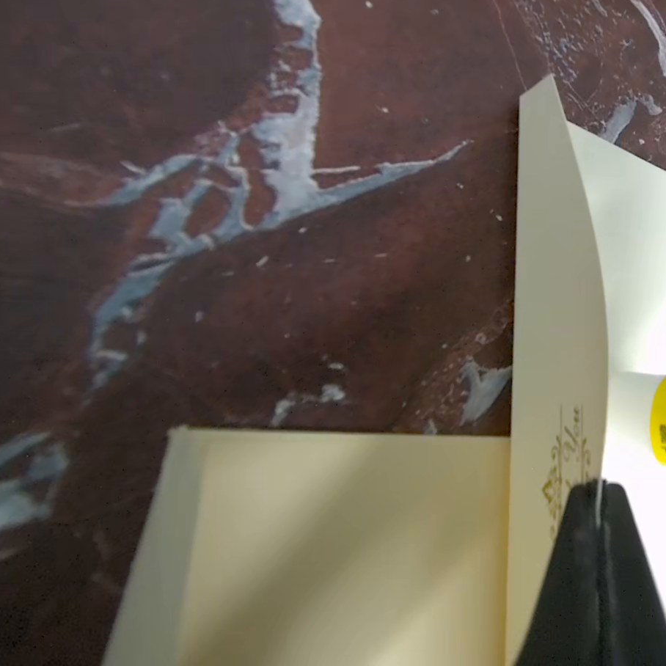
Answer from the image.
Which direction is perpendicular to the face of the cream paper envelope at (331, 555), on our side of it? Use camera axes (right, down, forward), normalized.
x=0.29, y=-0.08, z=-0.95
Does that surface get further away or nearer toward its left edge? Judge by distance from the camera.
nearer
